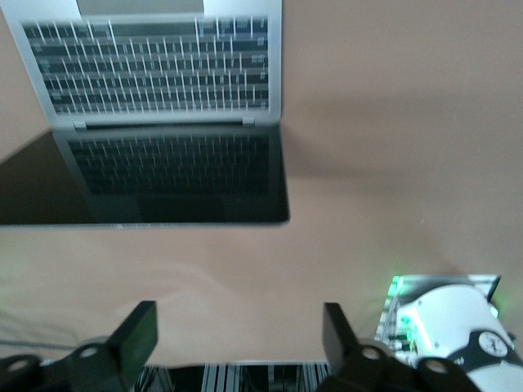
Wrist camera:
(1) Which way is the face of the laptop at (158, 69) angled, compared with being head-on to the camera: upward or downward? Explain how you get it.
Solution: Normal (right, down, forward): [0.00, 0.53, -0.85]
Result: downward
